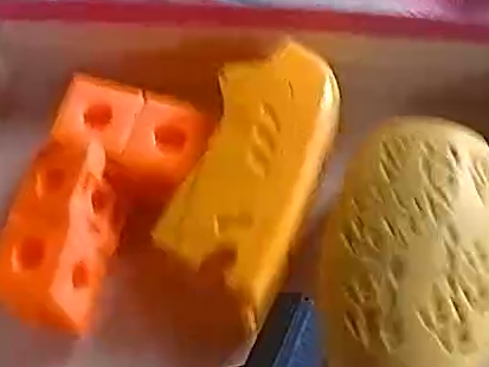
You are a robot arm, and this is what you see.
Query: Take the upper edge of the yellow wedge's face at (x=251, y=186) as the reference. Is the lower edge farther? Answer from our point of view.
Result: no
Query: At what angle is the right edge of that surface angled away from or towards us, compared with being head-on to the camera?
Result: 5 degrees towards us
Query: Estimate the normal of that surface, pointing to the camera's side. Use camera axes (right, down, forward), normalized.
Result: x=-0.08, y=-0.45, z=-0.89
